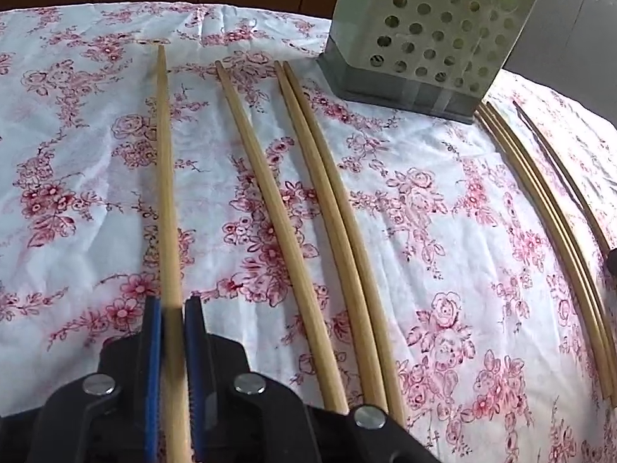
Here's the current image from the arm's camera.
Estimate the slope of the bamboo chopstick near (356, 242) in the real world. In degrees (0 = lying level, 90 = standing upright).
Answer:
0°
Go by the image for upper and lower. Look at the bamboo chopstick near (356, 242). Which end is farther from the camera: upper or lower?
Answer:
upper
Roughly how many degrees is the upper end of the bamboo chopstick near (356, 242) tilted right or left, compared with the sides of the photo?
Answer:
17° left
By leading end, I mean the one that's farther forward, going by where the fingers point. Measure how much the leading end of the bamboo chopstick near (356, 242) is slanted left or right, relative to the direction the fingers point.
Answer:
0°
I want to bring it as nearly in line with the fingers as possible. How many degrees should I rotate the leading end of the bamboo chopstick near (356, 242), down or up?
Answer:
turn it 36° down
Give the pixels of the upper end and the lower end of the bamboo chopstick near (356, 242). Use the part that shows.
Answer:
(285, 62) and (399, 428)
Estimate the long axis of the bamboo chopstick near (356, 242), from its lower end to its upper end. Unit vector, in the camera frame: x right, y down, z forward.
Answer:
x=-0.21, y=-0.81, z=0.55
